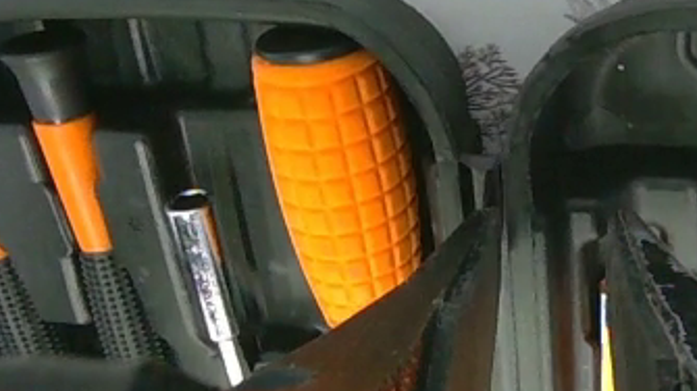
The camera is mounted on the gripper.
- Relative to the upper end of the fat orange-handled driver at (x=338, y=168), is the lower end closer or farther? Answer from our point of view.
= Farther
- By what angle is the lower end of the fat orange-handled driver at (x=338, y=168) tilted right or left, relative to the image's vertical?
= Right by 14°
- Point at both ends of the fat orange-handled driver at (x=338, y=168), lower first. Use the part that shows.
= (x=375, y=313) and (x=302, y=22)
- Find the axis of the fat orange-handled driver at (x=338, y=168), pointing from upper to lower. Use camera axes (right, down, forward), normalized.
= (0.22, 0.88, 0.42)
